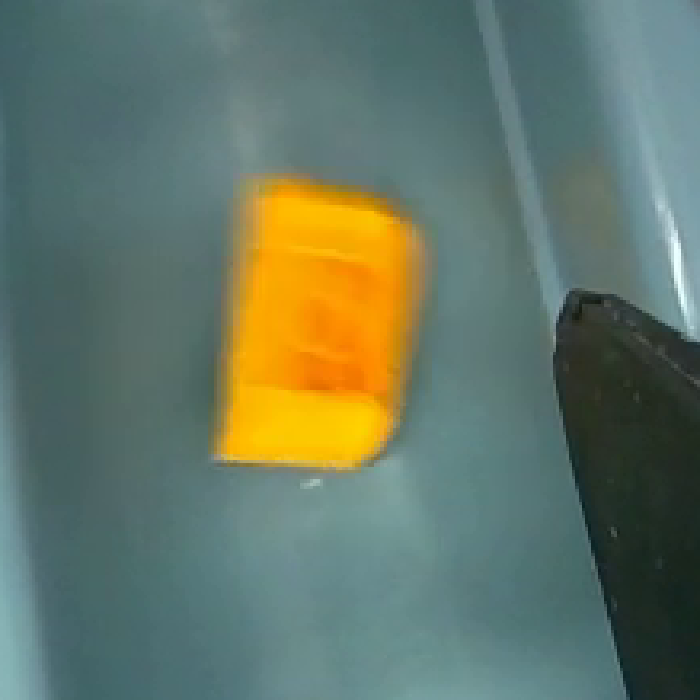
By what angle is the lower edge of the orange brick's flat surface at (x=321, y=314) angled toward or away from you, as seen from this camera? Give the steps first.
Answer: Normal (right, down, forward): (0.15, -0.06, -0.99)
Result: Toward me by 5°.
